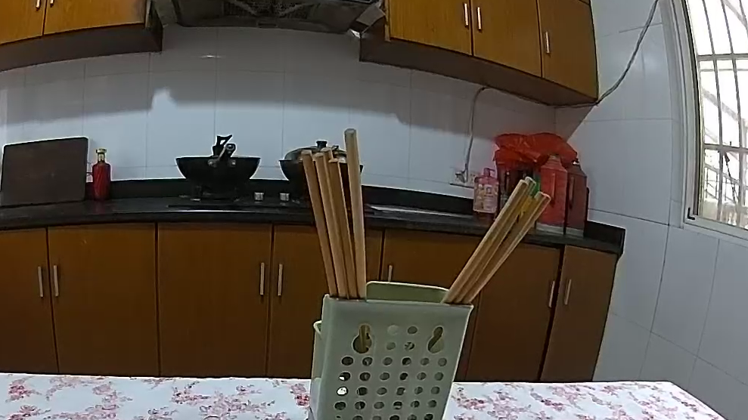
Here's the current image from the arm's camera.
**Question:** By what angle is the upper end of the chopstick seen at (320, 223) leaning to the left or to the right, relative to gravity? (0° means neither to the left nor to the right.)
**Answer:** to the left by 14°

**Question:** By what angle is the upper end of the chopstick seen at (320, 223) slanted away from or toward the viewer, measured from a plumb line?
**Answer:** toward the viewer by 26°

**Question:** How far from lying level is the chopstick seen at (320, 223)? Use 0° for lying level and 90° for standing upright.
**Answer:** 61°

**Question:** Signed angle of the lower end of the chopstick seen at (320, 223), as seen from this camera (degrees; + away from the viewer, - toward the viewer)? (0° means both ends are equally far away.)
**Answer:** 31

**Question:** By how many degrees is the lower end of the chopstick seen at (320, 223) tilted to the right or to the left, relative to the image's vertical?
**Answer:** to the right by 11°

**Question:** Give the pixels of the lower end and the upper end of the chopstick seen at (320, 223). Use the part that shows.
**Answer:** (333, 296) and (306, 150)

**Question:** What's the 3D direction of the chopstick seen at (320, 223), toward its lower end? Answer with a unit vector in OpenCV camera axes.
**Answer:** (0.08, 0.87, 0.49)

